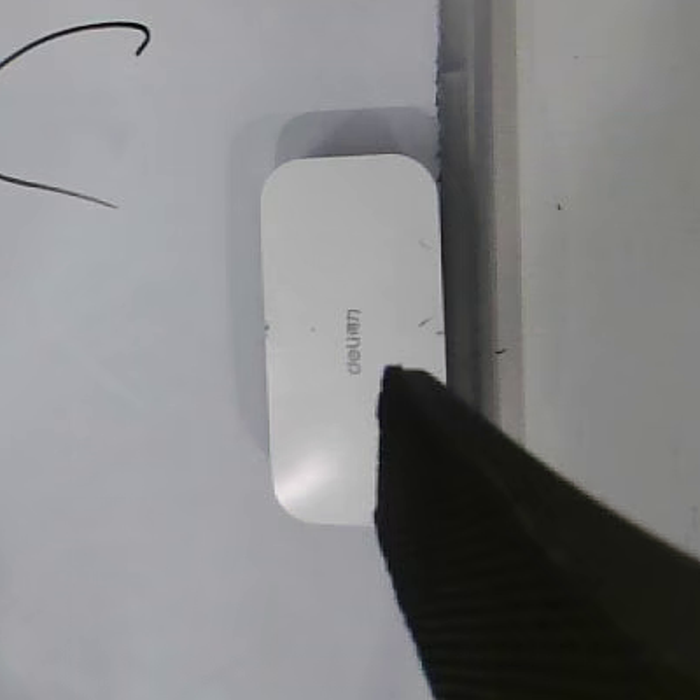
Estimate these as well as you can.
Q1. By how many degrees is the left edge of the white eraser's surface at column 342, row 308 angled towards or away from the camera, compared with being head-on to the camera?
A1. away by 3 degrees

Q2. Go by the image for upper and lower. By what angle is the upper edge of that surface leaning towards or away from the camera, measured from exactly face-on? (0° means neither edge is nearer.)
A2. towards by 5 degrees

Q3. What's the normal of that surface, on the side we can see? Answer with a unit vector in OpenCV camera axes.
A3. [-0.04, 0.13, -0.99]

